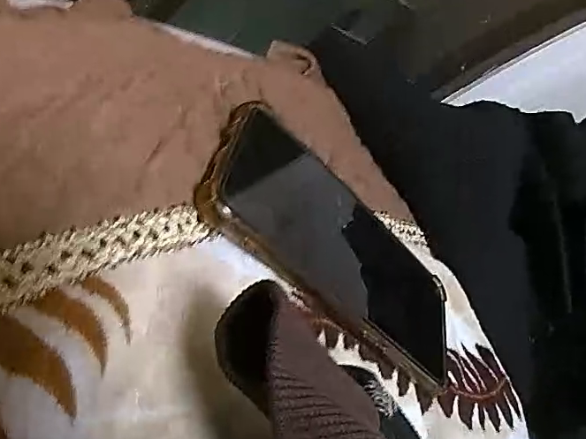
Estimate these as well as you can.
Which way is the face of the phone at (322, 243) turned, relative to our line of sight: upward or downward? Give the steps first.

Normal (right, down, forward): (0.72, -0.45, -0.52)
Result: up

